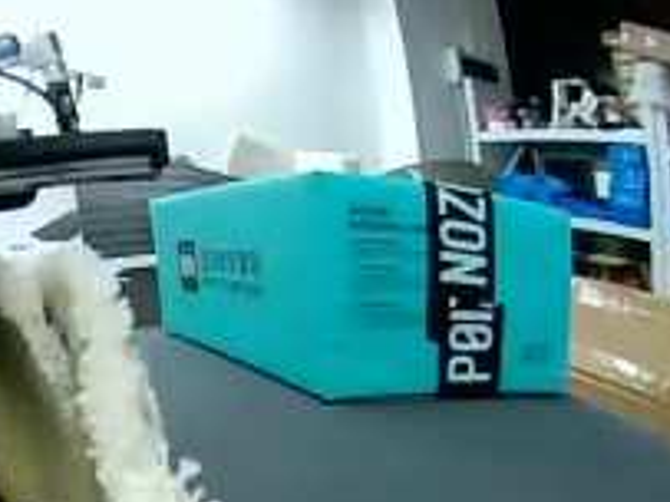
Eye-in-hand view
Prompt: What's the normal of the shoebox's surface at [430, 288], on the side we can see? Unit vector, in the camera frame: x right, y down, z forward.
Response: [0.51, 0.04, -0.86]

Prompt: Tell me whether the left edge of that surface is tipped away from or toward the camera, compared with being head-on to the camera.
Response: toward the camera

